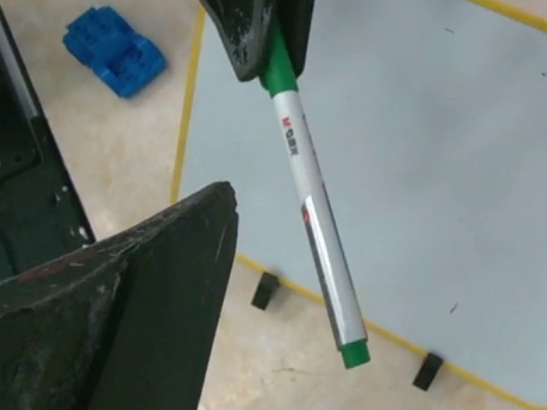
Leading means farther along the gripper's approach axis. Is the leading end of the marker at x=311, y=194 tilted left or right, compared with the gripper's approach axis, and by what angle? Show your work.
Ends: upper x=266, y=31; lower x=360, y=365
Axis, lower to upper (right, down, forward): [-0.25, -0.93, 0.25]
Fingers: [0.15, -0.85, 0.50]
Result: left by 20°
